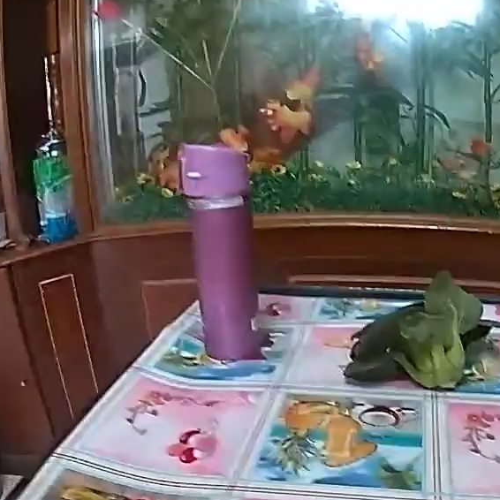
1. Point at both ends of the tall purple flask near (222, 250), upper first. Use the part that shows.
(214, 140) and (232, 361)
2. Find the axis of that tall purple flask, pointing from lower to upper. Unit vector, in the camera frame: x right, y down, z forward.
x=-0.07, y=-0.97, z=-0.25
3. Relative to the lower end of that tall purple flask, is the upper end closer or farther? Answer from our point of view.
closer
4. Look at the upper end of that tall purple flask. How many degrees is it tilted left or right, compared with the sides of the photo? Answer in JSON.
{"direction": "left", "degrees": 5}
